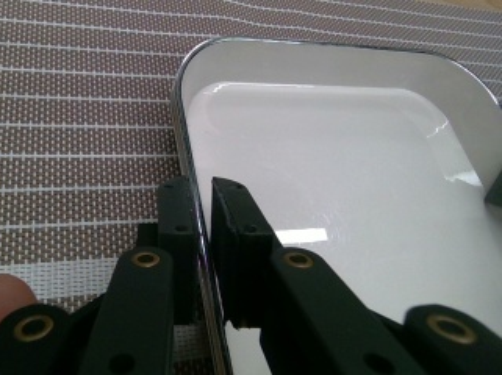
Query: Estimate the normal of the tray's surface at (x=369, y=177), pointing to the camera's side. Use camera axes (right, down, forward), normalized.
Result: (0.41, -0.34, -0.84)
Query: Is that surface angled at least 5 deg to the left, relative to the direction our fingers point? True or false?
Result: false
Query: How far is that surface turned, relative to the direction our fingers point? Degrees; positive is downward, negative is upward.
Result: -38
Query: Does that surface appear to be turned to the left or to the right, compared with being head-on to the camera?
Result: right
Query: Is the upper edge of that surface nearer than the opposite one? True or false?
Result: false
